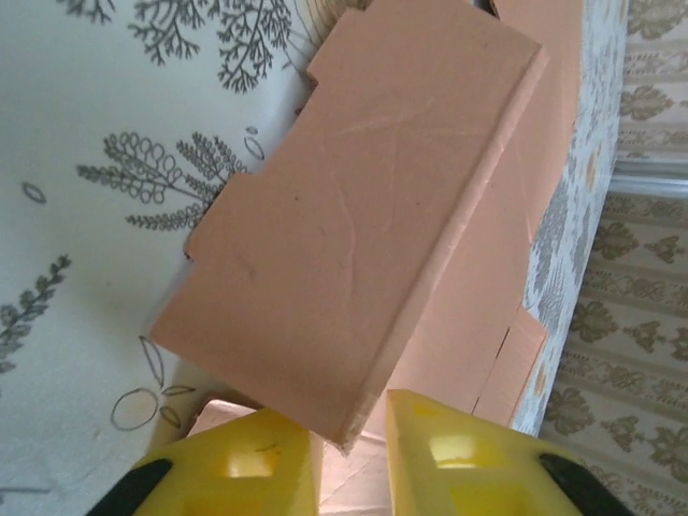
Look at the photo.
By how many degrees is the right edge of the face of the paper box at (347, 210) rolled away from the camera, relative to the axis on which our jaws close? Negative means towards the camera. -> 4
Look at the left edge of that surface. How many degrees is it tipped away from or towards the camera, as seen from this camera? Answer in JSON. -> {"direction": "towards", "degrees": 3}
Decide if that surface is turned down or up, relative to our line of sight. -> Up
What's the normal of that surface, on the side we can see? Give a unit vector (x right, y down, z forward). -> (0.04, -0.22, -0.97)
